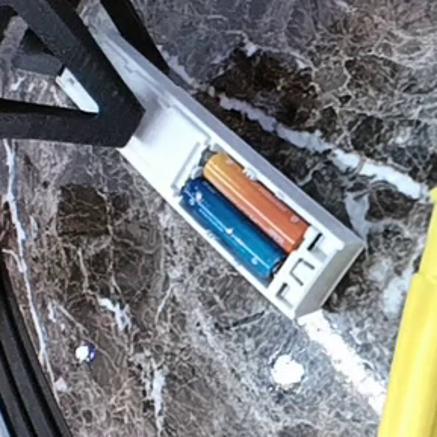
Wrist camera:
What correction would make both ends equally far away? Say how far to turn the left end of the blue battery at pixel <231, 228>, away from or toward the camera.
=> Turn it 24° toward the camera
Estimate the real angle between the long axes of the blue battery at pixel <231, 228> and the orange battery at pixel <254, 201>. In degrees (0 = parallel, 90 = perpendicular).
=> 1°
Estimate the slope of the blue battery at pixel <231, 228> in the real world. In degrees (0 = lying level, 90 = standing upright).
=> 15°
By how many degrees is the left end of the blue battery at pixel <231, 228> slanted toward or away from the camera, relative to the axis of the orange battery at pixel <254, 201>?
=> 0°
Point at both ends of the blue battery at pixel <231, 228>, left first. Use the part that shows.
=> <186, 184> and <276, 271>
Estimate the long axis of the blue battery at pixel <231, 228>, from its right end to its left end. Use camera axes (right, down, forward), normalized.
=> (-0.66, -0.62, 0.42)
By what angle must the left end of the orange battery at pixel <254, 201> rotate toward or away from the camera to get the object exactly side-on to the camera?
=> Turn it 23° toward the camera
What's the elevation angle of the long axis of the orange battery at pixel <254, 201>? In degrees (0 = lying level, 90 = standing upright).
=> 16°
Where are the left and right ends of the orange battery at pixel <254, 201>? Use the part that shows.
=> <209, 159> and <301, 242>
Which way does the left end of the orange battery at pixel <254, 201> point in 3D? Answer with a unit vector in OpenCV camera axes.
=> (-0.67, -0.61, 0.42)
